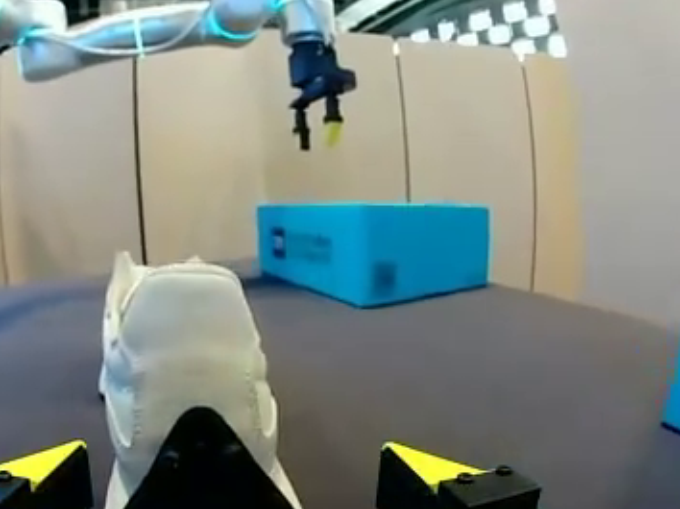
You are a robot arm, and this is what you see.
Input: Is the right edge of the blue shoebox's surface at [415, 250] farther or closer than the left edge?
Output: farther
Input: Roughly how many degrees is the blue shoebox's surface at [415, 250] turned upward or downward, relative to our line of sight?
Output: downward by 9 degrees
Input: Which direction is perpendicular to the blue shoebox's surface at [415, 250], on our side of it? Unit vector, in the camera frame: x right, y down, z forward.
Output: x=0.57, y=0.11, z=-0.82
